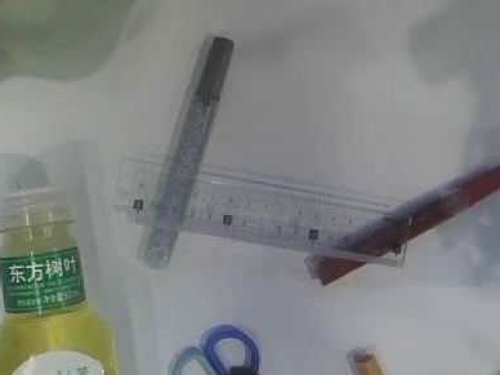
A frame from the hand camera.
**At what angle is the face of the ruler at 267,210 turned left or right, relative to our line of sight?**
23 degrees right.

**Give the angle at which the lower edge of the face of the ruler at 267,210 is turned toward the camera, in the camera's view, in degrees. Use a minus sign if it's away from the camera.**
3

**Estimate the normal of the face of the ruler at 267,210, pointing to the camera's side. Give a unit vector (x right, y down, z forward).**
(0.37, -0.08, -0.93)

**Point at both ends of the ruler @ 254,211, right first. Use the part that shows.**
409,237 and 116,187

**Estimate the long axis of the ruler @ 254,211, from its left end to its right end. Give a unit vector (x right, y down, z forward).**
(0.91, 0.18, 0.36)

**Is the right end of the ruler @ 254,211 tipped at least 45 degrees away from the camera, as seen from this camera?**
No.

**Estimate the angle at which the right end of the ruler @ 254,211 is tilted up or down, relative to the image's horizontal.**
10 degrees down.

